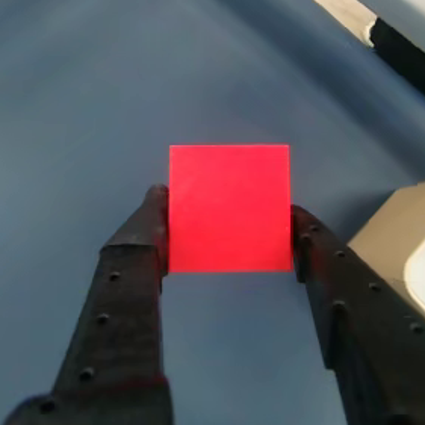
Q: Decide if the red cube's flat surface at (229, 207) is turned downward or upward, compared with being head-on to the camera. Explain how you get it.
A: Normal (right, down, forward): (-0.01, 0.17, -0.99)
Result: Down.
